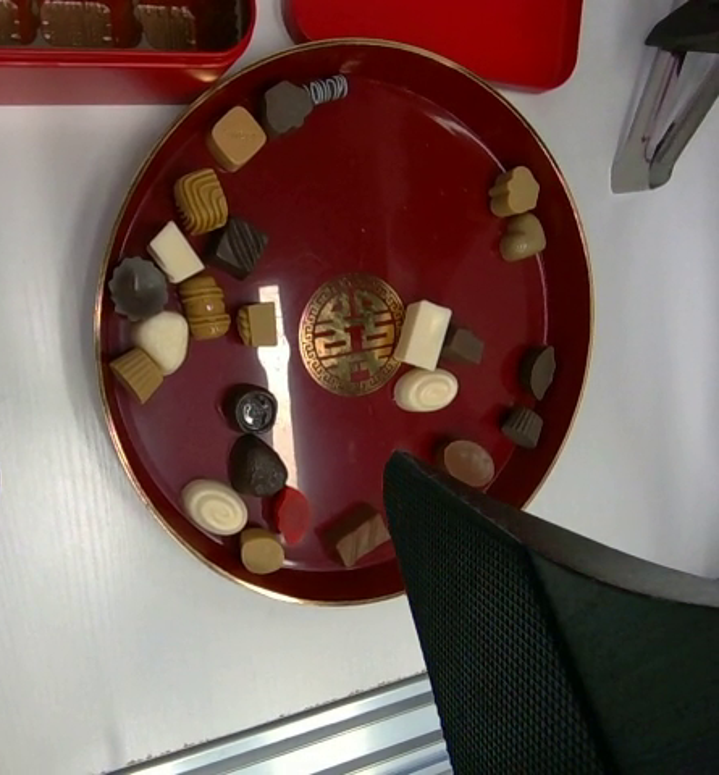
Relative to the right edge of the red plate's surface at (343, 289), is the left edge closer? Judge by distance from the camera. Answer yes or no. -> Yes
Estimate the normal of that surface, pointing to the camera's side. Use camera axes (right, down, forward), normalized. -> [0.51, 0.11, -0.85]
